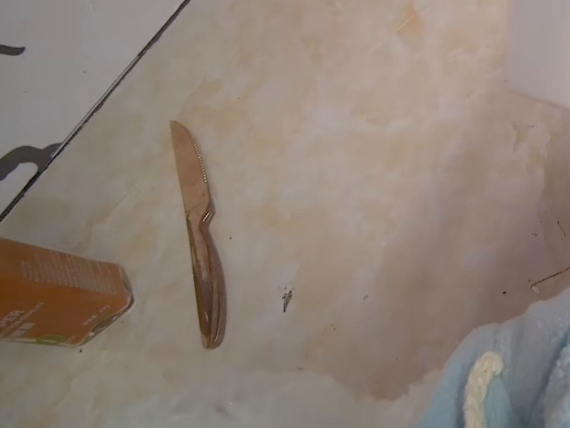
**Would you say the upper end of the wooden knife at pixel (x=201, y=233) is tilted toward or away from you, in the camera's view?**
Away.

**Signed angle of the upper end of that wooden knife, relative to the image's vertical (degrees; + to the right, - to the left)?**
-9

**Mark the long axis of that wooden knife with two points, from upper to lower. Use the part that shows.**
(x=182, y=121) and (x=219, y=346)

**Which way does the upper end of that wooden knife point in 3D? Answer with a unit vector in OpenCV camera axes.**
[-0.20, -0.76, 0.62]

